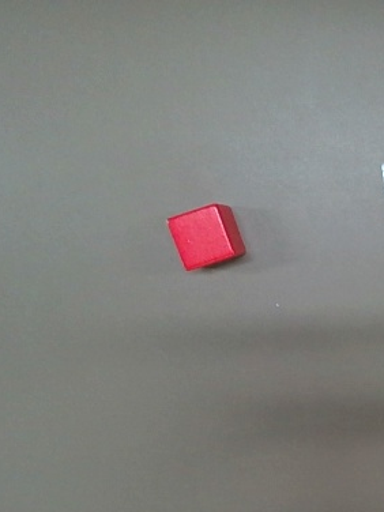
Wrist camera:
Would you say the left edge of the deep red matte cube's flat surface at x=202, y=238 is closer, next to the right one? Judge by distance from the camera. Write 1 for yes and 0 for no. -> 0
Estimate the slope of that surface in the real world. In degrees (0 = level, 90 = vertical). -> 3 degrees.
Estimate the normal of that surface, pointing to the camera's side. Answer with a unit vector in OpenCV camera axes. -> (-0.28, 0.13, -0.95)
